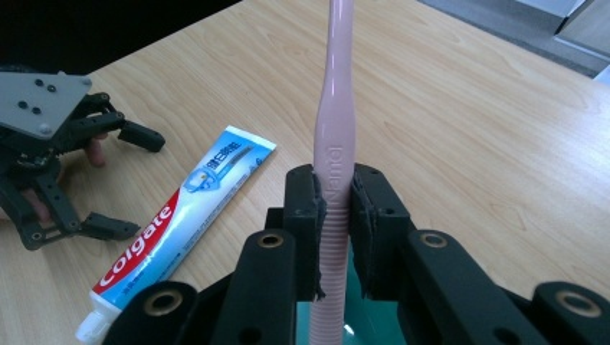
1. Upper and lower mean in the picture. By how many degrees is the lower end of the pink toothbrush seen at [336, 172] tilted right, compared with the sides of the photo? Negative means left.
-1
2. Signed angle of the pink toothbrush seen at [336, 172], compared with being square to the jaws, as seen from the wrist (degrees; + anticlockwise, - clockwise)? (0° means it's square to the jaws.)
0
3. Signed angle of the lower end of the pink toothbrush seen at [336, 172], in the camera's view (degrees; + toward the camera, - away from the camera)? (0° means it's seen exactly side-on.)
-11
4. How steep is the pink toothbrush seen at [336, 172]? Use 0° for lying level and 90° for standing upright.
41 degrees
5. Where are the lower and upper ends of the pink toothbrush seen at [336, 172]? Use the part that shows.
[332, 344] and [339, 0]
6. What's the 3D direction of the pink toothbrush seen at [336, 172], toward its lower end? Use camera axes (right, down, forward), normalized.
x=0.00, y=0.99, z=0.14
